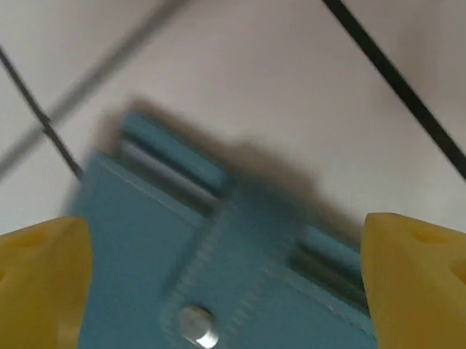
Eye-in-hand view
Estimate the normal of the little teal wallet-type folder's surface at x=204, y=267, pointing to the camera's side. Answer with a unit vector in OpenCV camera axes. x=-0.34, y=0.25, z=-0.91
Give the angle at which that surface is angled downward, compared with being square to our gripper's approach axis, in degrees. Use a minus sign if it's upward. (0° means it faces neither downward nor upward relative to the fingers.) -24
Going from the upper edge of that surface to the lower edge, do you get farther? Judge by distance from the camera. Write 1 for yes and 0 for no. 1
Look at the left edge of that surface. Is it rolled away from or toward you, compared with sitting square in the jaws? away from me
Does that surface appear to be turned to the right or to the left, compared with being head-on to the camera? to the left
